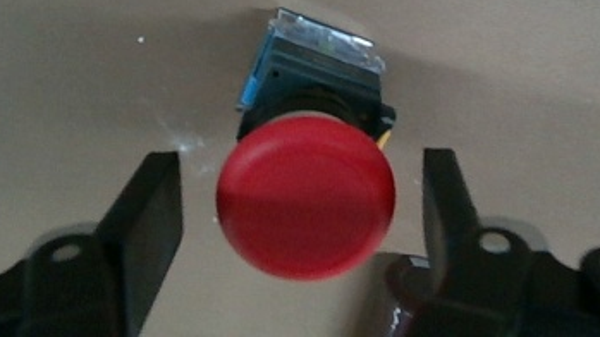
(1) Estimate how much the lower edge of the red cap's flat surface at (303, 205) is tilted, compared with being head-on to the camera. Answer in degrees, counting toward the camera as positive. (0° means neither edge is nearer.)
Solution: -31
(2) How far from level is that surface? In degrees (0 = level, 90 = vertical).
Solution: 3°
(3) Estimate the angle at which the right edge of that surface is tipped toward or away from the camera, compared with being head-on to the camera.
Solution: 2° toward
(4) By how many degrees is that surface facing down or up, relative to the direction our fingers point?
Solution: 4° down
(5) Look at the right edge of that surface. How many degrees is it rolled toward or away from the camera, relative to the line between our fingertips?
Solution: 1° away
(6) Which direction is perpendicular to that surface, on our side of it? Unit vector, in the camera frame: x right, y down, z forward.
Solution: [-0.04, 0.48, -0.88]
